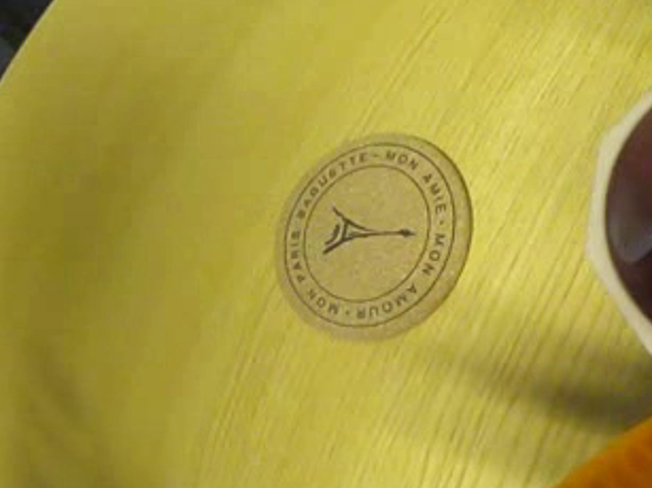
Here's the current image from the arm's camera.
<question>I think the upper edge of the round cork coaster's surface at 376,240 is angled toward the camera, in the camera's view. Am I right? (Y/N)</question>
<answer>N</answer>
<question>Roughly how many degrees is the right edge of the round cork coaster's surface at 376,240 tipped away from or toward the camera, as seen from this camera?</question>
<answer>34 deg toward</answer>
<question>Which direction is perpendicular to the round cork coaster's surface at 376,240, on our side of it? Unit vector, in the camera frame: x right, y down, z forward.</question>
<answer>[-0.58, -0.32, -0.75]</answer>
